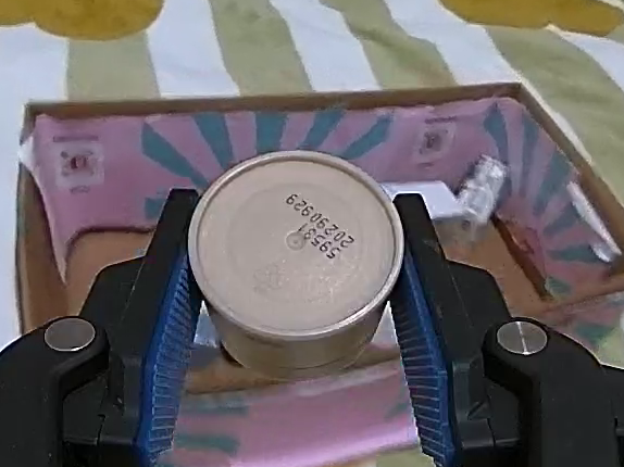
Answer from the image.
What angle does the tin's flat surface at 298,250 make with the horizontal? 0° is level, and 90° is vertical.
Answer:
14 degrees
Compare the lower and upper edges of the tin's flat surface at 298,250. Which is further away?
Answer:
upper
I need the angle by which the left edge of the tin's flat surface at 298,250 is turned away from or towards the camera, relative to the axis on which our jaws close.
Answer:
2 degrees towards
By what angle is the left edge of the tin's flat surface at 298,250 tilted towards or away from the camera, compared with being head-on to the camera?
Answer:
3 degrees towards
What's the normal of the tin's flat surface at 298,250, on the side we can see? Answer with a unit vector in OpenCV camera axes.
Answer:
[0.06, -0.45, -0.89]
